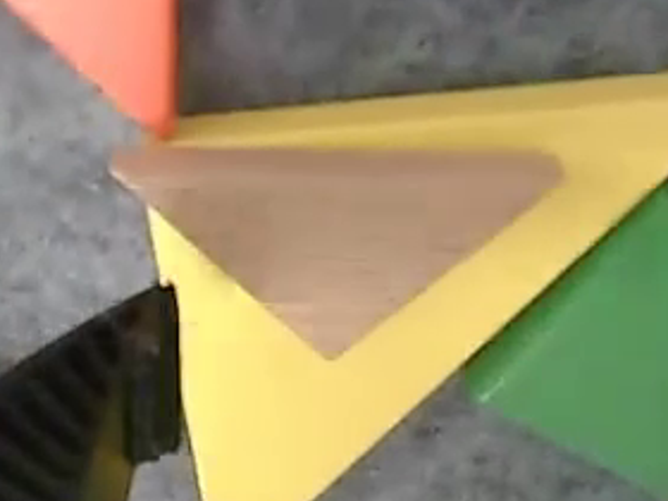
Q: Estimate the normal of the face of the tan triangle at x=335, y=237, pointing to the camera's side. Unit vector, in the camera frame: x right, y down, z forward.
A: x=-0.01, y=0.59, z=-0.81
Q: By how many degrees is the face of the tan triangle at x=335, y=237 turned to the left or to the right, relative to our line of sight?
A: left by 1°
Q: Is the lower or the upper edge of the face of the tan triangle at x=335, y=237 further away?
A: lower
